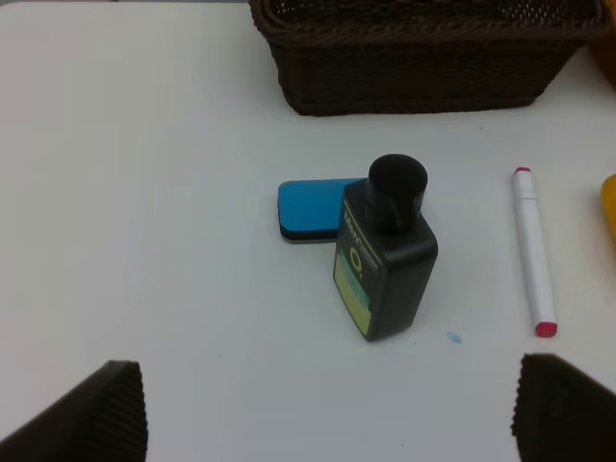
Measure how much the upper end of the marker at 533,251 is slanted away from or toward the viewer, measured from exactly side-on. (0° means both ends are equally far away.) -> 36° away from the viewer
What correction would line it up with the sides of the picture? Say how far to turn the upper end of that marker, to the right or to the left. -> turn it 9° to the right
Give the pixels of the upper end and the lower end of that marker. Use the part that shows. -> 520,167 and 546,337
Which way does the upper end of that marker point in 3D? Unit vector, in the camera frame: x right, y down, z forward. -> x=0.10, y=-0.79, z=0.60
